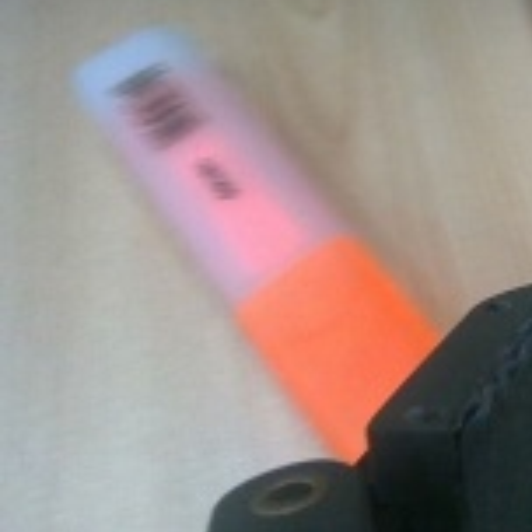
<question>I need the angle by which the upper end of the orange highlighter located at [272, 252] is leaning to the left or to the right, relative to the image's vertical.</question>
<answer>Left by 36 degrees</answer>
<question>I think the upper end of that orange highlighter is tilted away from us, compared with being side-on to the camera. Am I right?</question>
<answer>Yes</answer>
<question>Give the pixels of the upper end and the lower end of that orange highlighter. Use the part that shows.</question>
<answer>[117, 40] and [402, 429]</answer>
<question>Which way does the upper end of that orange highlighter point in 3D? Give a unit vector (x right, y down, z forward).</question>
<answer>x=-0.37, y=-0.61, z=0.69</answer>
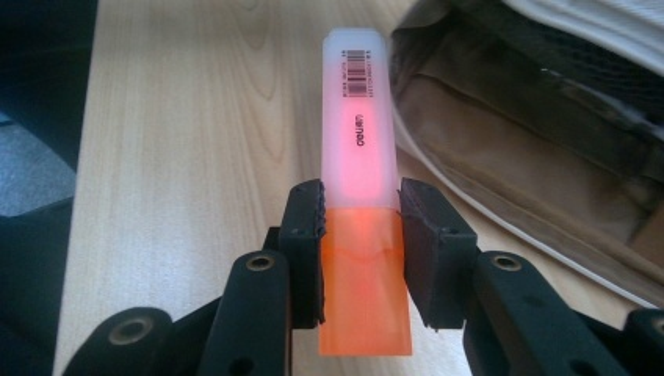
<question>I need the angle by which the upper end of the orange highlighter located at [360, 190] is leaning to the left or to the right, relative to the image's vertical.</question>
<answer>Left by 4 degrees</answer>
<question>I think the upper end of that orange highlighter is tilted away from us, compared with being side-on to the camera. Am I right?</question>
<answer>Yes</answer>
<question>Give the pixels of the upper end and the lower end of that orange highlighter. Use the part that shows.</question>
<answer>[349, 27] and [372, 355]</answer>
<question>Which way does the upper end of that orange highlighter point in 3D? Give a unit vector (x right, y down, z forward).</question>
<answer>x=-0.01, y=-0.85, z=0.53</answer>
